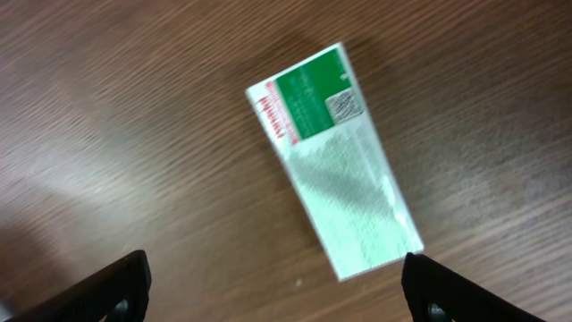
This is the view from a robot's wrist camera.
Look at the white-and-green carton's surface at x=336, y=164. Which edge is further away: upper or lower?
The lower edge.
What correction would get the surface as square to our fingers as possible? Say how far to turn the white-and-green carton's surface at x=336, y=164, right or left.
Turn it right by 4°.
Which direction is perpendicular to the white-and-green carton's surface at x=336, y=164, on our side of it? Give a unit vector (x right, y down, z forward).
x=-0.07, y=0.24, z=-0.97
